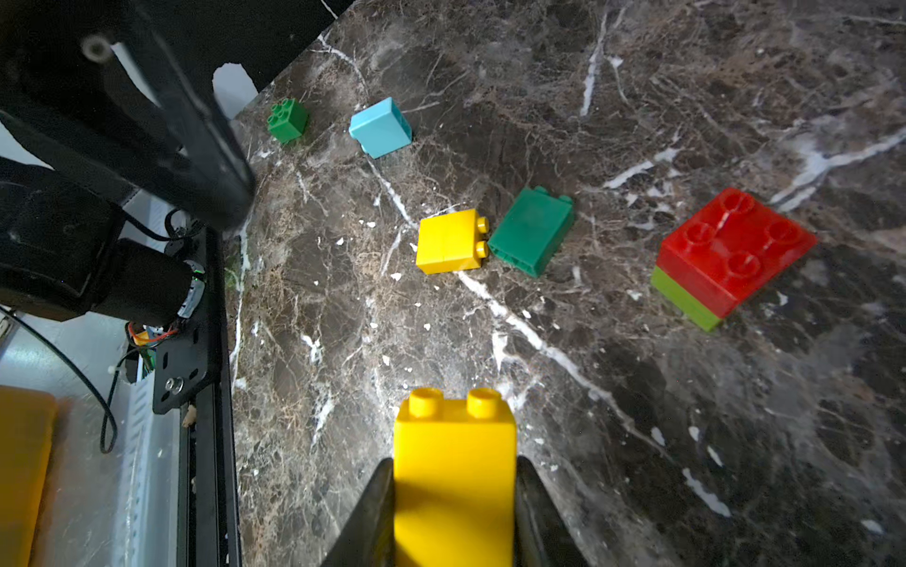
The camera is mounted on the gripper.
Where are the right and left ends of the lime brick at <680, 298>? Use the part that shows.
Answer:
<715, 328> and <650, 271>
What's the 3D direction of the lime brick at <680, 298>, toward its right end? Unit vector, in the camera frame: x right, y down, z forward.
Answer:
[0.50, 0.68, -0.54]
